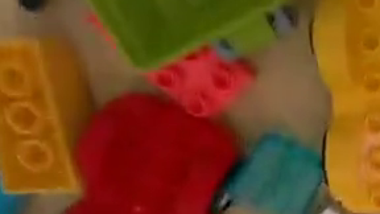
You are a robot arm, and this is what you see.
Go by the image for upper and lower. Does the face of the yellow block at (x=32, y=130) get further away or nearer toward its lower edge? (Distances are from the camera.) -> further away
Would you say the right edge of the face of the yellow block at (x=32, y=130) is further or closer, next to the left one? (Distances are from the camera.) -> closer
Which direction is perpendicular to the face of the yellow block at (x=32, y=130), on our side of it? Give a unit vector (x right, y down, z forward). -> (-0.45, 0.21, -0.87)
